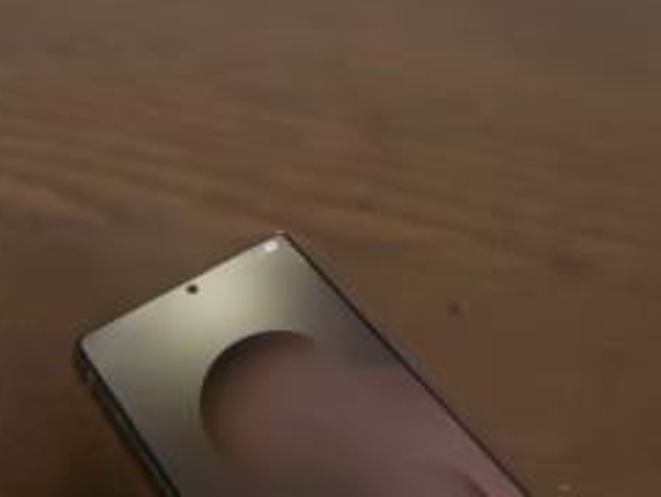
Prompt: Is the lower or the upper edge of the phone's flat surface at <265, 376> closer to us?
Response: the lower edge

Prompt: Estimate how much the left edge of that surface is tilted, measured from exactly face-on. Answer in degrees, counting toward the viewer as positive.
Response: 9

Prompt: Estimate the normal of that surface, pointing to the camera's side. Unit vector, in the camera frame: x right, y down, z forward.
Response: [0.18, -0.62, -0.76]

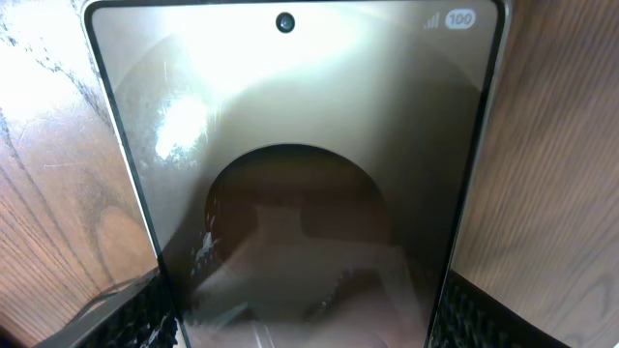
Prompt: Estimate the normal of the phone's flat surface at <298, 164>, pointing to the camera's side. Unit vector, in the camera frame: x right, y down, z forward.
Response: [-0.05, 0.43, -0.90]

